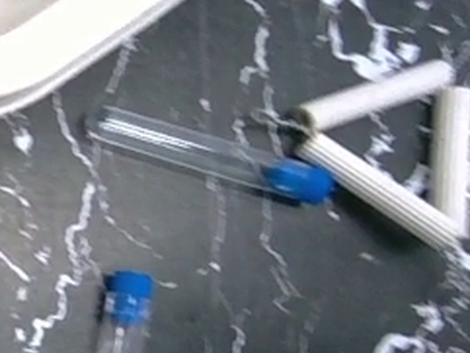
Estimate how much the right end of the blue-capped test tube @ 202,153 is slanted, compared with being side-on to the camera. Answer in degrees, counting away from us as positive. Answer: 22
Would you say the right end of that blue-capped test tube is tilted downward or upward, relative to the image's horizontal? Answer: Down
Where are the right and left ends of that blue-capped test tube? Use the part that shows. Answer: 331,192 and 87,118
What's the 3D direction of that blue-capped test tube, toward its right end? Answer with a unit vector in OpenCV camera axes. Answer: x=0.86, y=0.31, z=0.41
